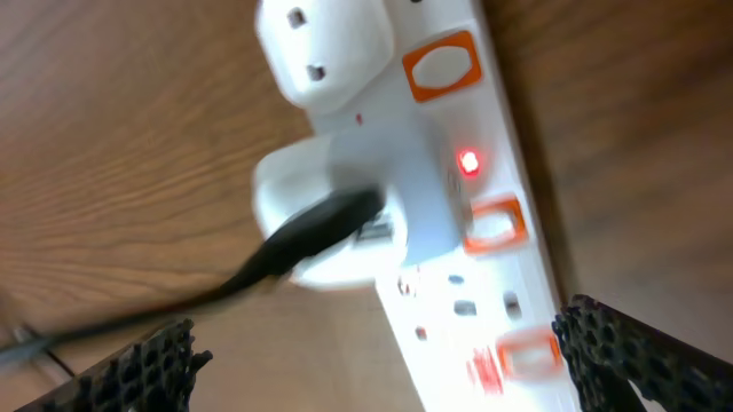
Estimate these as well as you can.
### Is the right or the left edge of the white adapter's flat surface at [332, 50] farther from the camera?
left

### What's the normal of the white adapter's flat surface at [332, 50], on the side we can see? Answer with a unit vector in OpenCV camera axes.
(-0.43, 0.41, -0.80)

